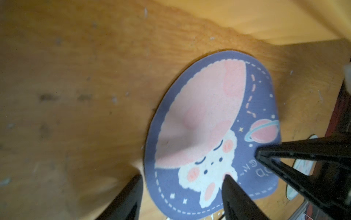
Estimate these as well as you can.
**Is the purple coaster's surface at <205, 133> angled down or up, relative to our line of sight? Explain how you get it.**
Normal (right, down, forward): x=0.43, y=0.23, z=-0.88
Result: Down

